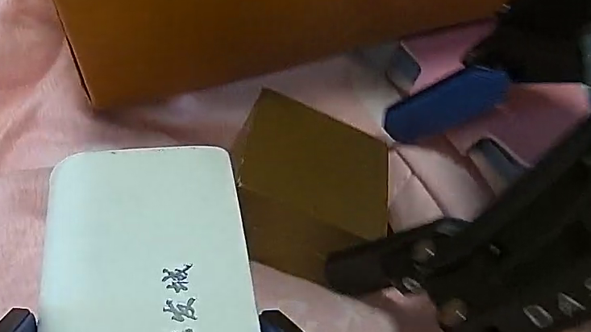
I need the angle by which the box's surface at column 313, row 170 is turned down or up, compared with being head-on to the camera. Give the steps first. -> Normal (right, down, forward): x=0.32, y=-0.53, z=-0.79
Result: 34° up
